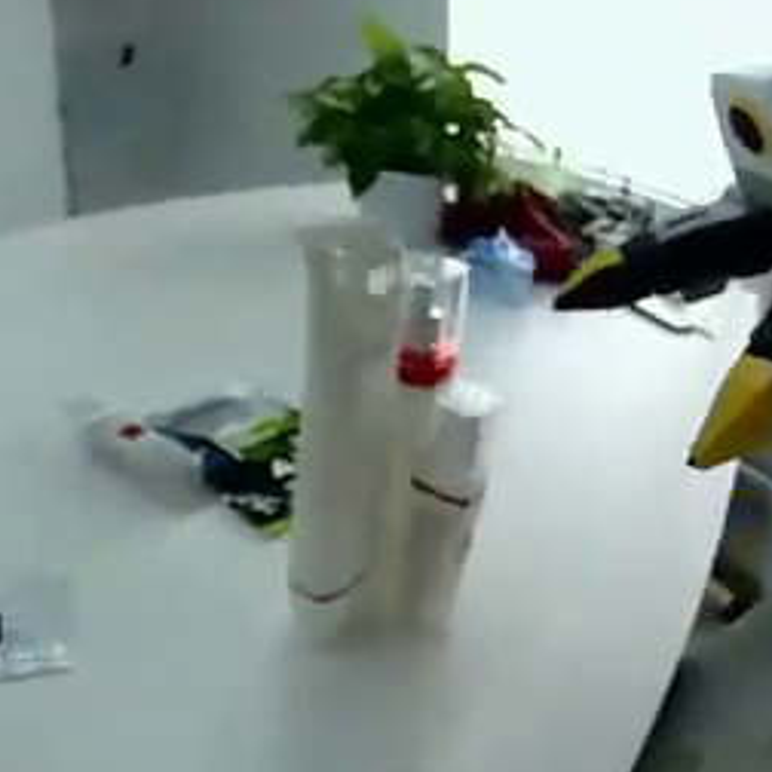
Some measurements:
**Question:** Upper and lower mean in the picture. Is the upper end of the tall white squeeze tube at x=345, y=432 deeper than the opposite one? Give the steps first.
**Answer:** Ends: upper x=359, y=221; lower x=319, y=642
Axis, lower to upper (right, down, forward): x=0.12, y=-0.91, z=-0.40
Result: no

